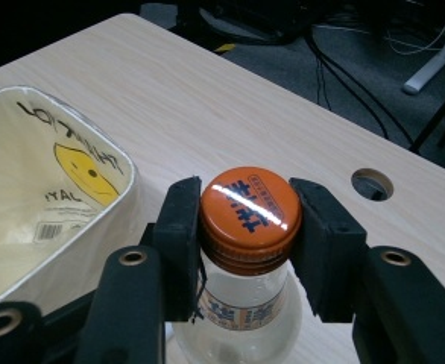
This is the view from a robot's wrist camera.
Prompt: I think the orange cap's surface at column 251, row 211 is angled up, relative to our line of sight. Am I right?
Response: yes

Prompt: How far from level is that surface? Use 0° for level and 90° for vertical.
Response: 7 deg

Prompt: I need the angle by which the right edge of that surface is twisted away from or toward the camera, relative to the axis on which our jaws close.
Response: 0 deg

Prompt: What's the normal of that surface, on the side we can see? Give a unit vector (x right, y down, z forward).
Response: x=0.03, y=-0.70, z=-0.72

